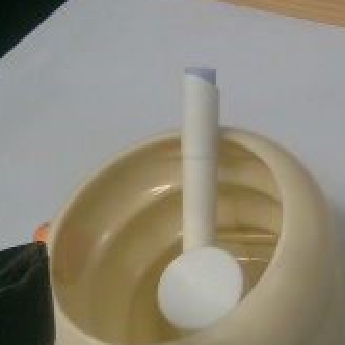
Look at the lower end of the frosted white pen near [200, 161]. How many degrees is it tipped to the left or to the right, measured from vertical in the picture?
Left by 1 degree
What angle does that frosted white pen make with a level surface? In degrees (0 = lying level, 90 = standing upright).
47 degrees
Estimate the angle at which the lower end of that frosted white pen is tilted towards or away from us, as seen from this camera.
Away by 8 degrees
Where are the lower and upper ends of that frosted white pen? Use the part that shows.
[198, 250] and [201, 67]
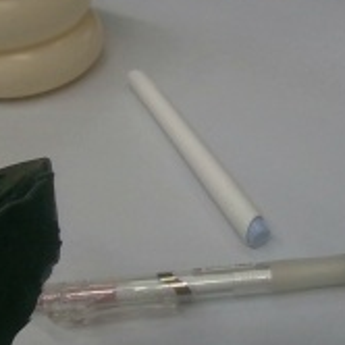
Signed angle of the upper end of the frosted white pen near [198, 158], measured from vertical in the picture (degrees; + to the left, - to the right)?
38
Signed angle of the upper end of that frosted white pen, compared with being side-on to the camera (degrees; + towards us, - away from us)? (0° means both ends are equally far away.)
-46
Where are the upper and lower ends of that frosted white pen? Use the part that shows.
[130, 72] and [265, 242]
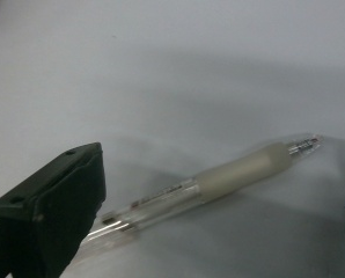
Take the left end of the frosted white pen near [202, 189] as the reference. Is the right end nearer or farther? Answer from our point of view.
Nearer
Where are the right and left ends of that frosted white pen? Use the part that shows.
[322, 139] and [74, 242]
